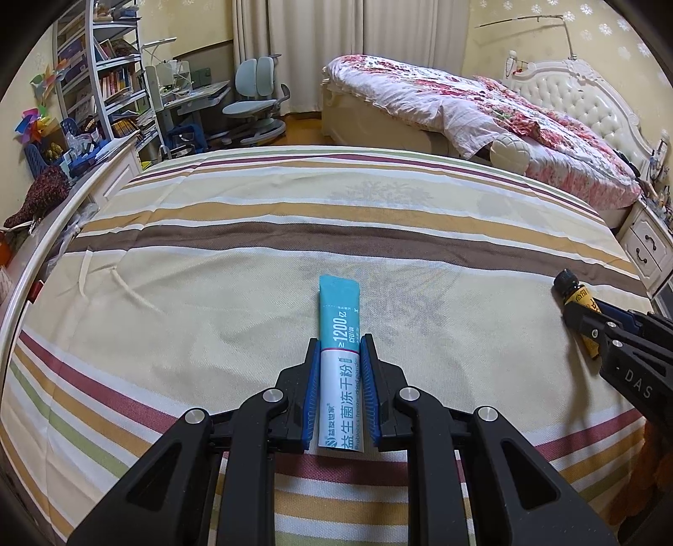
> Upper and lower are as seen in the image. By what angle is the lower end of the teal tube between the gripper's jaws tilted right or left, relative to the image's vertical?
0°
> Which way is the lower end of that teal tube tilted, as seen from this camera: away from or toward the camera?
Toward
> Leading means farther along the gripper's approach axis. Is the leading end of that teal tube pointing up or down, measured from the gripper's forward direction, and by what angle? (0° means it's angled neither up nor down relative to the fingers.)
32° up
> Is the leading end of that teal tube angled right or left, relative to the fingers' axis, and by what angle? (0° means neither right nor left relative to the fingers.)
0°
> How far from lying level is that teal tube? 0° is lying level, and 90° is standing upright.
5°
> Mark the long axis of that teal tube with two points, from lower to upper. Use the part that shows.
(340, 451) and (339, 275)
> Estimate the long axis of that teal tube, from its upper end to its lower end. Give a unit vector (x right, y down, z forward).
x=0.00, y=0.71, z=-0.70
